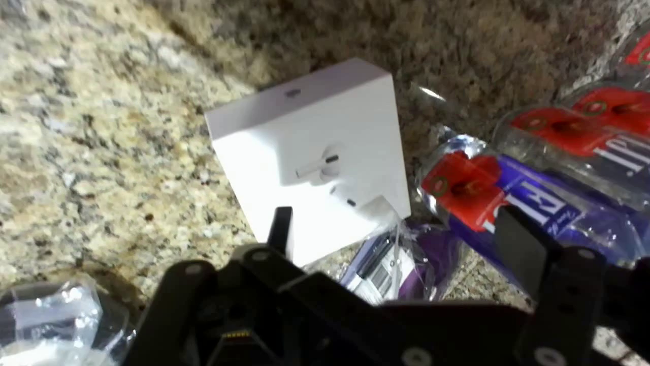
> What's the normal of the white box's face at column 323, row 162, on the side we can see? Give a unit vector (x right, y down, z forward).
x=0.35, y=0.42, z=-0.83
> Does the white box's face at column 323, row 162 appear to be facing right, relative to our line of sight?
yes
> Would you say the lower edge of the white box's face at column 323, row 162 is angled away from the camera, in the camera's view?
yes
